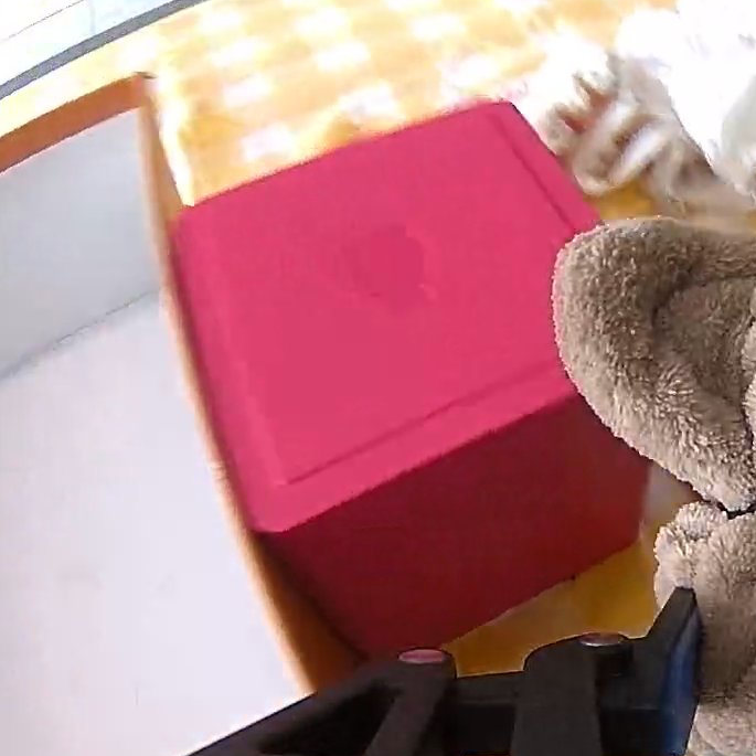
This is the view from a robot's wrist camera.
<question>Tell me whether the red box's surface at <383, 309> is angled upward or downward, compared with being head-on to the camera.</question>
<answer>Up</answer>
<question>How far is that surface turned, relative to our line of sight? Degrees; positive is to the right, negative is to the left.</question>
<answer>-11</answer>
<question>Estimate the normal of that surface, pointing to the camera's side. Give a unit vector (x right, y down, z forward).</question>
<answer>x=-0.17, y=-0.57, z=-0.80</answer>
